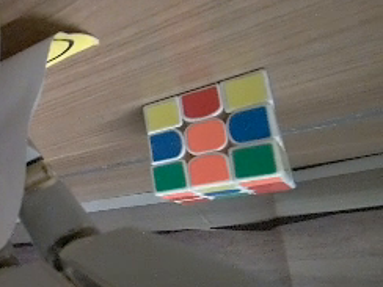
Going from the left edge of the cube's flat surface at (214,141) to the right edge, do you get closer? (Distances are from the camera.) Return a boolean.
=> true
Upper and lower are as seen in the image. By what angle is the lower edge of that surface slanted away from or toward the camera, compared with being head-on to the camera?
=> 12° toward
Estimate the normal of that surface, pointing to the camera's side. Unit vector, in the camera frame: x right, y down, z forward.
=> x=-0.19, y=-0.20, z=-0.96
